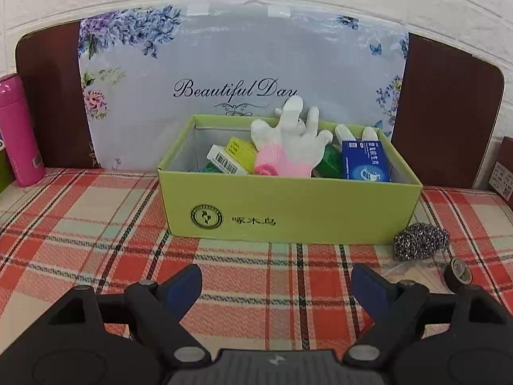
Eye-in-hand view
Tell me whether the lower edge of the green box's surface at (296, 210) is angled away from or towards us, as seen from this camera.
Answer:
Away
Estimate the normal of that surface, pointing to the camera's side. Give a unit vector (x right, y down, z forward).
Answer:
[-0.04, 0.59, -0.81]
